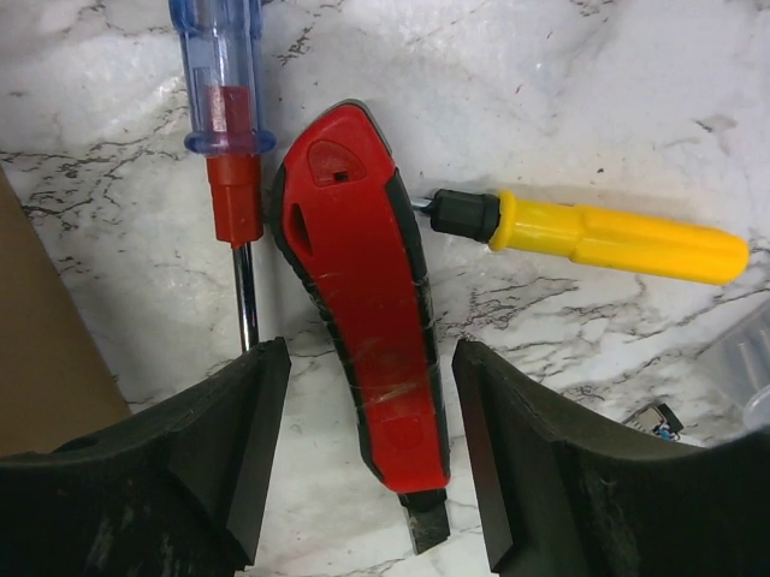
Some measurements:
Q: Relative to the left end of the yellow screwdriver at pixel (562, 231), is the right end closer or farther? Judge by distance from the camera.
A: farther
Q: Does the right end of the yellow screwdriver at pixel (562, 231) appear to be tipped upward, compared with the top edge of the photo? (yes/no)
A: no
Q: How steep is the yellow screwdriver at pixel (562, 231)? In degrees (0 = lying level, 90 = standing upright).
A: 5 deg
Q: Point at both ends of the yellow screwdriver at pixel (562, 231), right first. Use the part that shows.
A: (746, 265) and (411, 205)
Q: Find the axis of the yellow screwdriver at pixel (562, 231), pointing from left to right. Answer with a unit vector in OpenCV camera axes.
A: [0.98, 0.16, 0.07]
